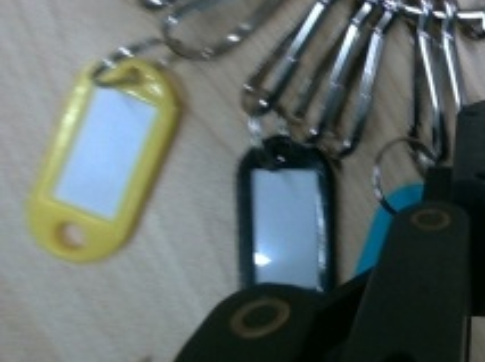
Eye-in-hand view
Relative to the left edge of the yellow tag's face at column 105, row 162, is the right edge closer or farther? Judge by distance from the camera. closer
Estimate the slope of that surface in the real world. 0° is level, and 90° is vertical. 1°
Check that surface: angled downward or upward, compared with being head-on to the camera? down
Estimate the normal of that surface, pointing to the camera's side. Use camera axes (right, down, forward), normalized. x=-0.34, y=0.23, z=-0.91
